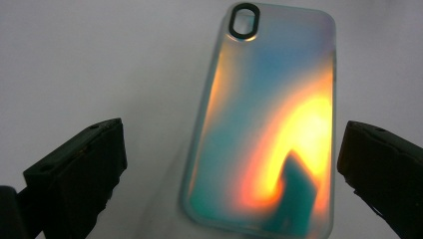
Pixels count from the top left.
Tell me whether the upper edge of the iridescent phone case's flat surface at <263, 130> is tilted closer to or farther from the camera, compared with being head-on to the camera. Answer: farther
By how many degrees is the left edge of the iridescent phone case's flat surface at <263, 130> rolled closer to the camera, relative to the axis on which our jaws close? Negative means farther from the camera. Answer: 0
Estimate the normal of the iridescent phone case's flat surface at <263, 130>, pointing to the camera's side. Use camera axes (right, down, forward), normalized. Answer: (-0.01, -0.35, -0.94)
